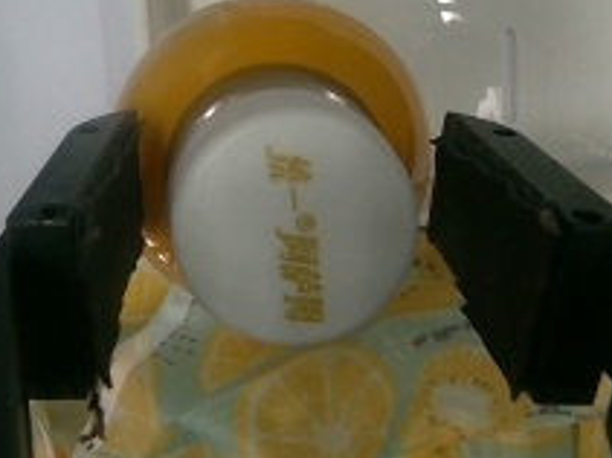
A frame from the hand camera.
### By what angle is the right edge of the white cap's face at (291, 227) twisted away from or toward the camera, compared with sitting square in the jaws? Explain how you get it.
Normal (right, down, forward): x=0.10, y=0.37, z=-0.92
Line between the fingertips: x=0.99, y=-0.01, z=0.13
Result: Toward by 2°

